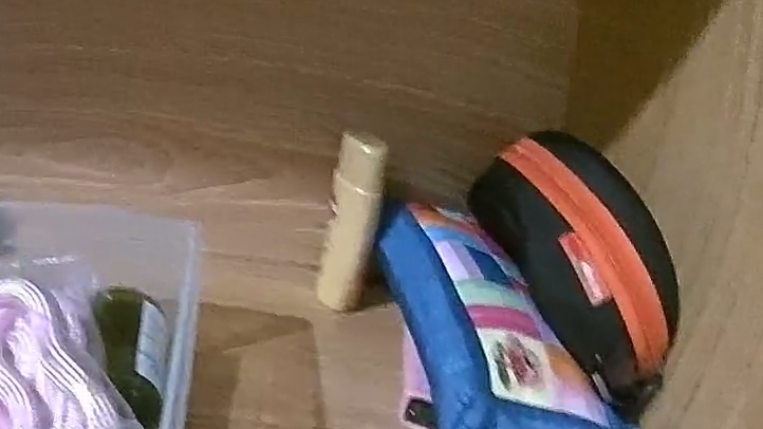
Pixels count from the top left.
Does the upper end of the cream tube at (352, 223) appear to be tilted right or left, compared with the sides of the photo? Right
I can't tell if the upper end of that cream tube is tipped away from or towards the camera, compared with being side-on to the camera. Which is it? Towards
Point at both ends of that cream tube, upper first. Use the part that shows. (365, 134) and (335, 312)
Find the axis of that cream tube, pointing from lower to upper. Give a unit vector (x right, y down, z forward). [0.20, -0.91, -0.35]
